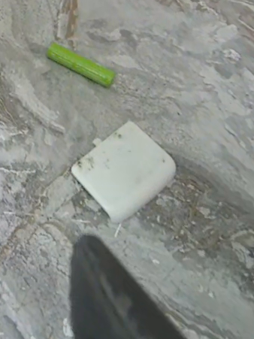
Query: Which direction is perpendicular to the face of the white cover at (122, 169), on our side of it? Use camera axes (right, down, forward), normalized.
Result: (0.12, -0.43, -0.89)
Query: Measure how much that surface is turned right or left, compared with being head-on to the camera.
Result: 7 degrees right
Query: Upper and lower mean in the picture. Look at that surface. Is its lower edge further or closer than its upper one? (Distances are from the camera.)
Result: closer
